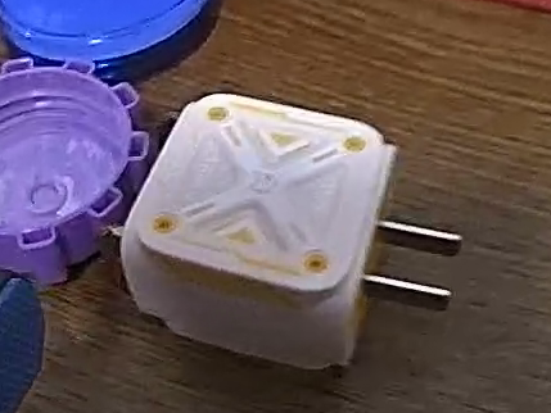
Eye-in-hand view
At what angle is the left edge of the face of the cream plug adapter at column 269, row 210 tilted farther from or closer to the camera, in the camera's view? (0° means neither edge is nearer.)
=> 3 degrees farther from the camera
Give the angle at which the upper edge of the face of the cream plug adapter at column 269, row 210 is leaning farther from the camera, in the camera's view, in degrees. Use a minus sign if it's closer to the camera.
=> 34
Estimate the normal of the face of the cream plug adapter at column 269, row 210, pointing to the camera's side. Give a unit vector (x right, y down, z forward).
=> x=-0.03, y=-0.57, z=-0.82
